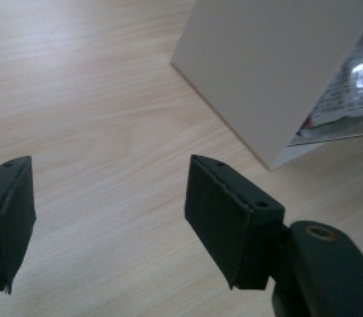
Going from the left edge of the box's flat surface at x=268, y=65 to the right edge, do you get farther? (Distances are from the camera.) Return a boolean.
false
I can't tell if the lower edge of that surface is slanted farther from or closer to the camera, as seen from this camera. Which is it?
farther from the camera
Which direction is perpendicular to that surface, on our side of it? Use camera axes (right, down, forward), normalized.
x=-0.74, y=0.30, z=-0.61
